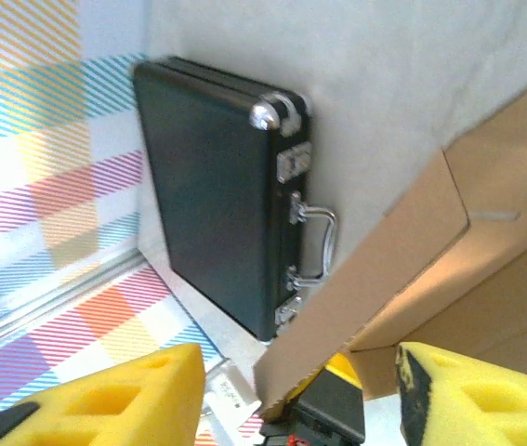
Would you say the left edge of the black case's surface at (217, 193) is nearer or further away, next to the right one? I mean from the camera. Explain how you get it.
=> Normal (right, down, forward): x=-0.70, y=0.42, z=-0.57
Result: further away
